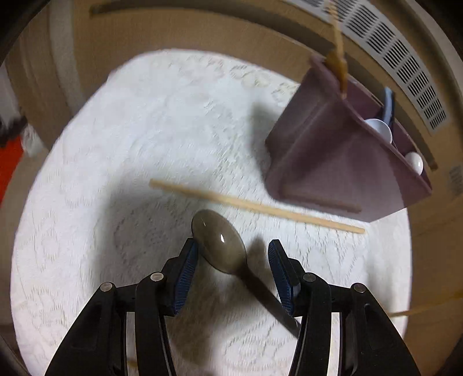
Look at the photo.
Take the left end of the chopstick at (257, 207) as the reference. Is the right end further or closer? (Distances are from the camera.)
further

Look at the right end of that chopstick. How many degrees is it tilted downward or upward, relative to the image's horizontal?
13° down

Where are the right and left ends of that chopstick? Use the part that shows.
(364, 231) and (149, 181)

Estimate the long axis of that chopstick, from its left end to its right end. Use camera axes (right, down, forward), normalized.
x=0.95, y=0.24, z=0.18

